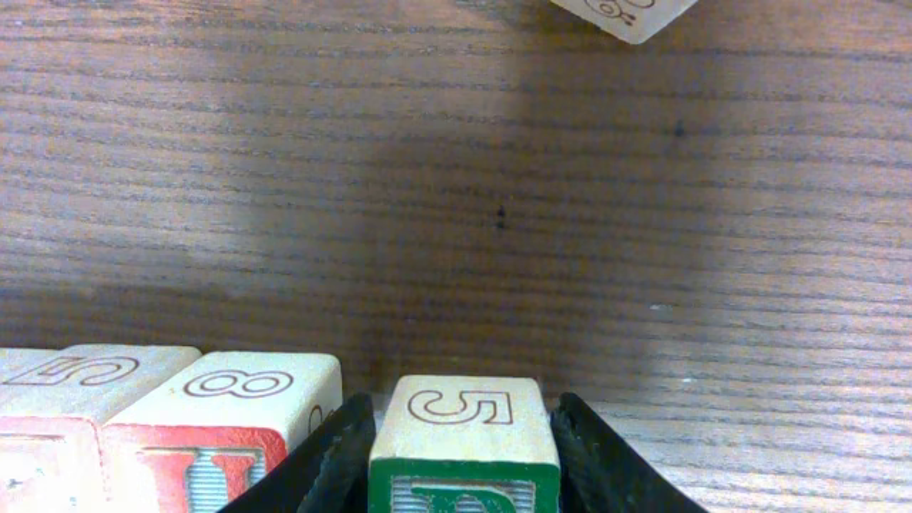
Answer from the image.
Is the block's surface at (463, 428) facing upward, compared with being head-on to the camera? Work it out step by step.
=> Normal (right, down, forward): (0.01, -0.98, -0.19)
Result: Yes.
